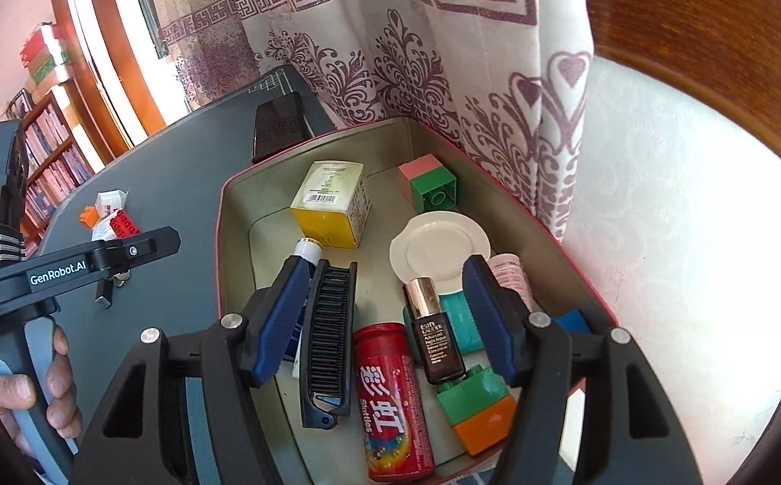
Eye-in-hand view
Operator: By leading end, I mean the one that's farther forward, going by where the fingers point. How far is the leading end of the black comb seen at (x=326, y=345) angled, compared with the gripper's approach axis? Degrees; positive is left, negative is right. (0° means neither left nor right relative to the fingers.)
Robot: 2
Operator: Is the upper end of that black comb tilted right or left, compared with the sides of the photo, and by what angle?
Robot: 3° right
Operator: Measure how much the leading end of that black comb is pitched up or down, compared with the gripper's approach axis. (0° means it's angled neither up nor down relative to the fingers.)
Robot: 28° up
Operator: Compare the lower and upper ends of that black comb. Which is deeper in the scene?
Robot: upper
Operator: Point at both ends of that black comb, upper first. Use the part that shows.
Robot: (x=332, y=260) and (x=323, y=430)
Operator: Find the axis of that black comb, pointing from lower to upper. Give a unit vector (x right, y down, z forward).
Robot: (-0.04, -0.80, 0.59)
